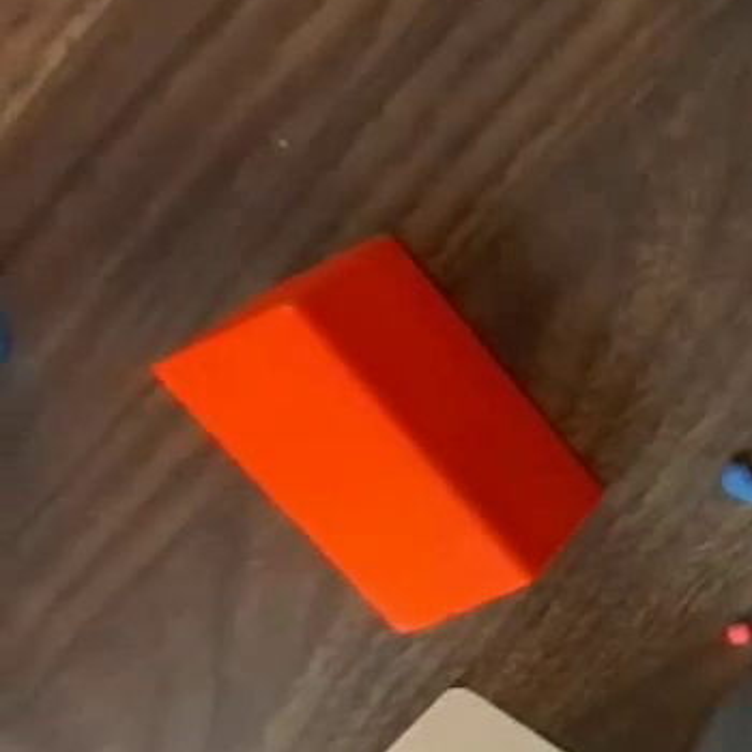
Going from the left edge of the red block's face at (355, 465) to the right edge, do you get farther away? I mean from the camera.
no

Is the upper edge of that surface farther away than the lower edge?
no

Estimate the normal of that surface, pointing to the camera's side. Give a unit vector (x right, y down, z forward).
[-0.47, 0.47, -0.75]

